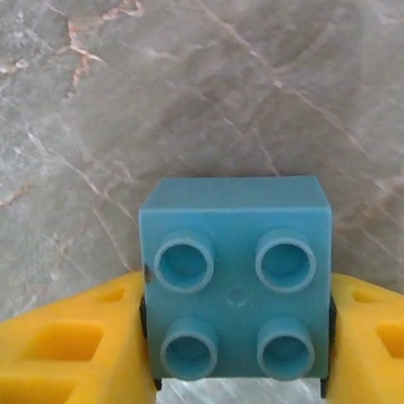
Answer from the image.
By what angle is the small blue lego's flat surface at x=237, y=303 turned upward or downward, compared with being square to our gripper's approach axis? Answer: up by 19°
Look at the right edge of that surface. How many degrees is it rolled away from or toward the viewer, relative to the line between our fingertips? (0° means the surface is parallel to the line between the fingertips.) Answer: toward by 2°
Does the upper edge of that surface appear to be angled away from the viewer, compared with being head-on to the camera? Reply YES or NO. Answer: NO
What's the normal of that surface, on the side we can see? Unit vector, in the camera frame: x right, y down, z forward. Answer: (-0.12, 0.28, -0.95)
